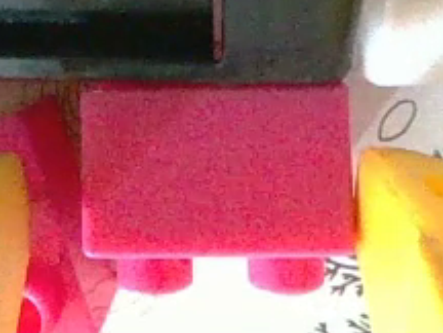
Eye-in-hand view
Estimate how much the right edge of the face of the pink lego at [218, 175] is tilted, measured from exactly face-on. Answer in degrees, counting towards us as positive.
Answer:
2
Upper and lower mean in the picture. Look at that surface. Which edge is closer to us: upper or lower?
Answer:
the upper edge
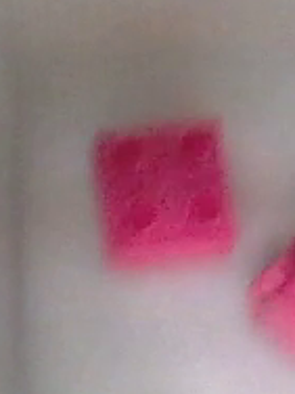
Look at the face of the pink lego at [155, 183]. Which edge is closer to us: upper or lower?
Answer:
the lower edge
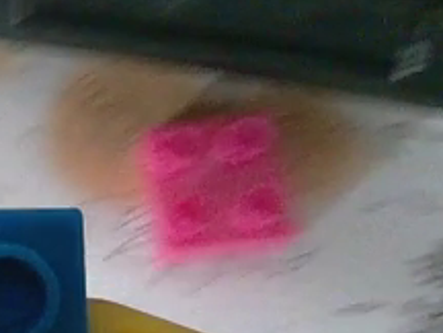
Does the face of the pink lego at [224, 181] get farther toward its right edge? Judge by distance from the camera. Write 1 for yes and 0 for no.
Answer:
1
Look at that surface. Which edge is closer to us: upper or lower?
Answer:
the lower edge
